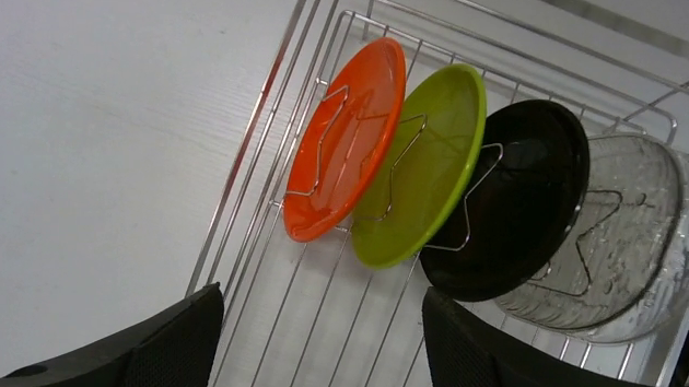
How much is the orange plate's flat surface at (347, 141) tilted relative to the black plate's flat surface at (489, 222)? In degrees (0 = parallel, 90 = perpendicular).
3 deg
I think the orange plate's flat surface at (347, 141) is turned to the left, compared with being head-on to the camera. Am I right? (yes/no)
Yes
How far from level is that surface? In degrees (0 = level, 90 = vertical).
63 deg
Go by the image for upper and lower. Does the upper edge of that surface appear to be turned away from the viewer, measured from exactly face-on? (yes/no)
Yes
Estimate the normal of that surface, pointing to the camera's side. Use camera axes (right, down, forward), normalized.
[-0.82, -0.37, -0.44]
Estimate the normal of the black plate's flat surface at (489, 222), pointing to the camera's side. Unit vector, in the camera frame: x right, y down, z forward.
[-0.80, -0.35, -0.49]
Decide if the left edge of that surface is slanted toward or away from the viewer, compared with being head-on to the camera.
Away from the viewer
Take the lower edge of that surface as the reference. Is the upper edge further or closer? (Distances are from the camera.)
Further
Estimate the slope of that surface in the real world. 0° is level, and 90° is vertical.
59 deg
